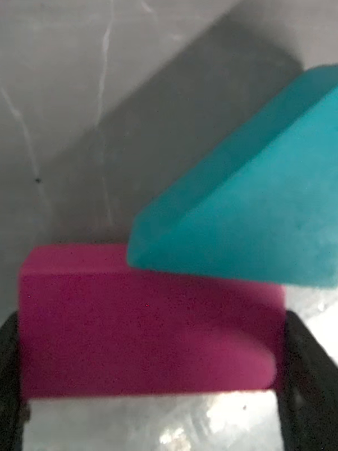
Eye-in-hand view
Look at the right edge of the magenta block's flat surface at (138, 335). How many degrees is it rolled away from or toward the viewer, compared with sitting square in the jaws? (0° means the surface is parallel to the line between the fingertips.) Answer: 0 degrees.
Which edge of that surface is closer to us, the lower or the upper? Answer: The upper edge.
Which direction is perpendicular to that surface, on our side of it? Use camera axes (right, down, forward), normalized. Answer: x=0.02, y=0.28, z=-0.96
